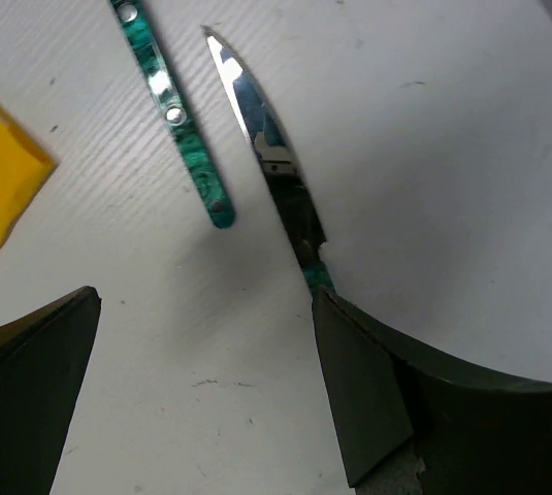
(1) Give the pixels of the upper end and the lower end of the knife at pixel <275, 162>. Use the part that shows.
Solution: <214, 20> and <329, 291>
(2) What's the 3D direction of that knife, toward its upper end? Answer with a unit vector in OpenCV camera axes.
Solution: x=-0.39, y=-0.88, z=-0.26
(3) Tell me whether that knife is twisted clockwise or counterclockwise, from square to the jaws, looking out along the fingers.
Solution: CCW
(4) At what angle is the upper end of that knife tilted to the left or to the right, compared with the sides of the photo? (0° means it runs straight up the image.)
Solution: 23° left
